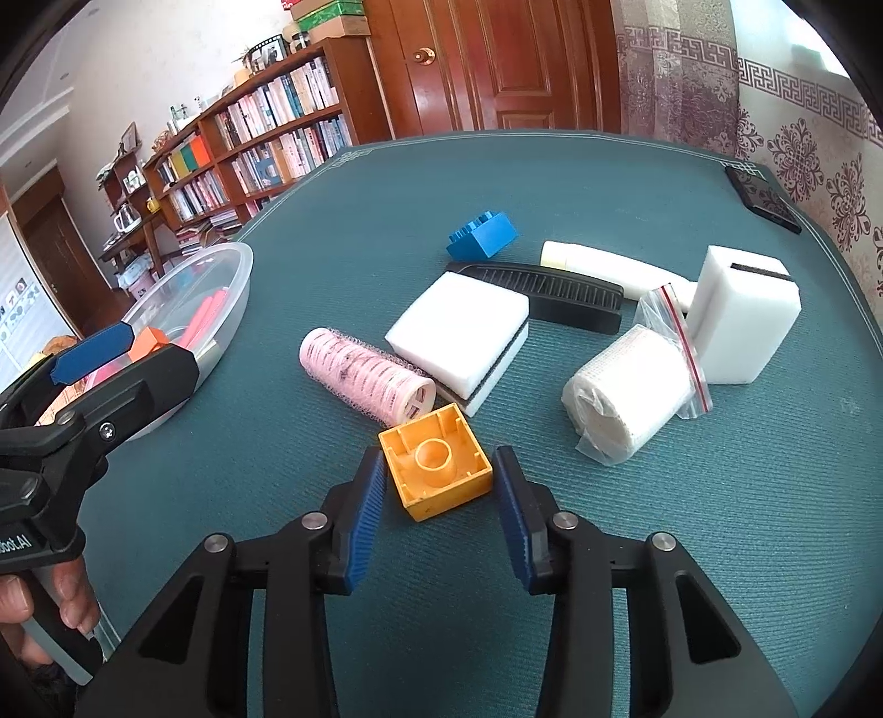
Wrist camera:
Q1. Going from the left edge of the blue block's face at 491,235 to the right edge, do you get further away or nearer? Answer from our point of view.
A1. Further away

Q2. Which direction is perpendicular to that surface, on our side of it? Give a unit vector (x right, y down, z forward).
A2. [0.42, -0.02, -0.91]

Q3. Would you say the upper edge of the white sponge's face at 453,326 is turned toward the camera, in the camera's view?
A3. No

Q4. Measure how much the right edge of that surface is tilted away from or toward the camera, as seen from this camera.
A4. Toward the camera by 13 degrees

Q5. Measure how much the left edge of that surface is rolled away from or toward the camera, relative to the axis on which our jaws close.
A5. Away from the camera by 12 degrees

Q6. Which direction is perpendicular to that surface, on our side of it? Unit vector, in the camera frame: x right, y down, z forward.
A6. [-0.20, -0.59, -0.78]

